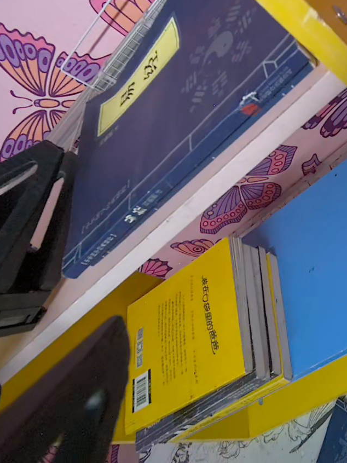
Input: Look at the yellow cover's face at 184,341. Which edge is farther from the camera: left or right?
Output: The left edge.
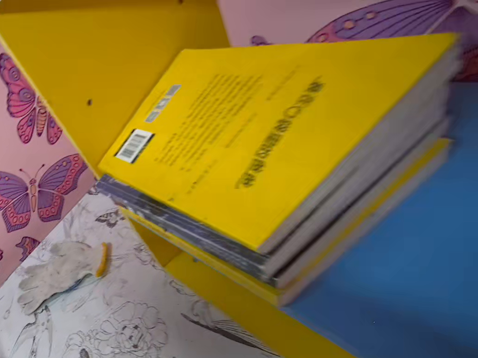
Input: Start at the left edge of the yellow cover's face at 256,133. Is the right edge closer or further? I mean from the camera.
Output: Closer.
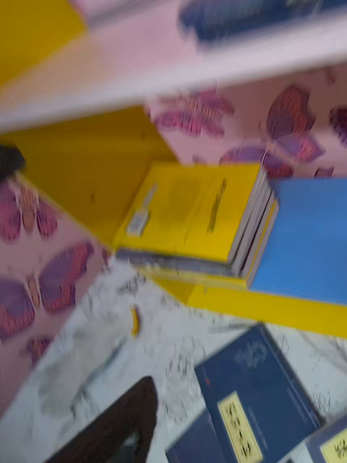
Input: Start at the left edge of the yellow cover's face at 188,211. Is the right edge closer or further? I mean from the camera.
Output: Closer.
